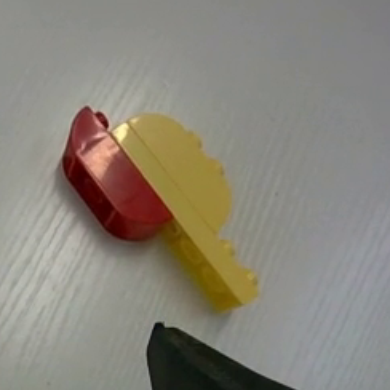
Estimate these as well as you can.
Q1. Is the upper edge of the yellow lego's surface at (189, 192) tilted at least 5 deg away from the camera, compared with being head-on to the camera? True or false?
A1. True.

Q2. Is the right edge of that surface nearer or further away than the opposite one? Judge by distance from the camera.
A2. Further away.

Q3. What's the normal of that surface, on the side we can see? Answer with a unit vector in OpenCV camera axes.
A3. [0.33, -0.30, -0.89]

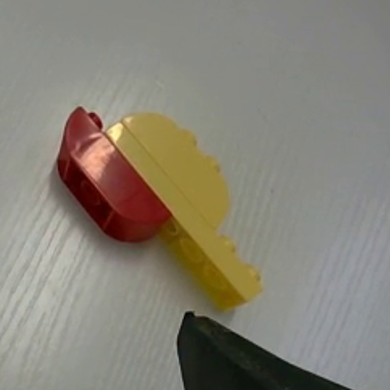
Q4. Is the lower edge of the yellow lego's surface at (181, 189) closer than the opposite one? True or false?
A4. True.

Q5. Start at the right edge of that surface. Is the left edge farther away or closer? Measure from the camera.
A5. Closer.

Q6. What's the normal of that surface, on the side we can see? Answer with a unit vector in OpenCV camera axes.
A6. [0.38, -0.34, -0.86]

